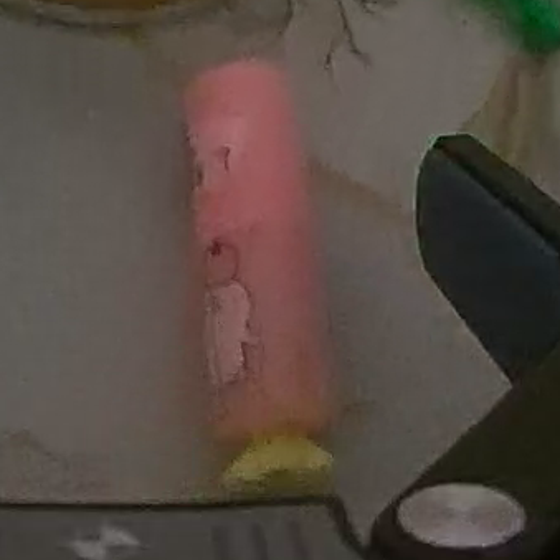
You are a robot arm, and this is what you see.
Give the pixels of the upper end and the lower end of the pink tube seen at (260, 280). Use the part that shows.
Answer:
(236, 62) and (282, 496)
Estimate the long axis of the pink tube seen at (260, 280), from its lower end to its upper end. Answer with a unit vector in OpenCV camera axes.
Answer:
[-0.12, -0.96, 0.25]
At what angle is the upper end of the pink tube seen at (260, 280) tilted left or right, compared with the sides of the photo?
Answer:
6° left.
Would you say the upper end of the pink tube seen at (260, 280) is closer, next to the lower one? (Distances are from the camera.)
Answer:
No.
